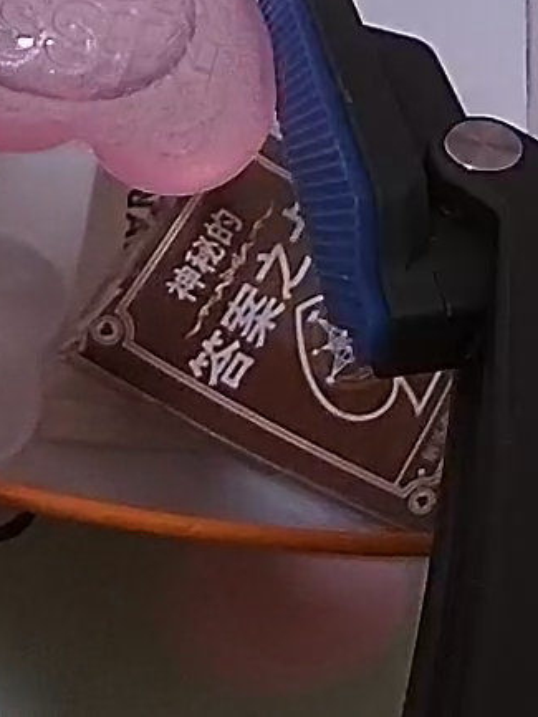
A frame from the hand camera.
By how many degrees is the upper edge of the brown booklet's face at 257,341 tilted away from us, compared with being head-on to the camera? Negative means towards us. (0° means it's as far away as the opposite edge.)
11
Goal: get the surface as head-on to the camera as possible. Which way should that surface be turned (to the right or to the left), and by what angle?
turn it to the left by 8°
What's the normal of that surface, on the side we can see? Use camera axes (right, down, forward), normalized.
x=0.15, y=-0.17, z=-0.97
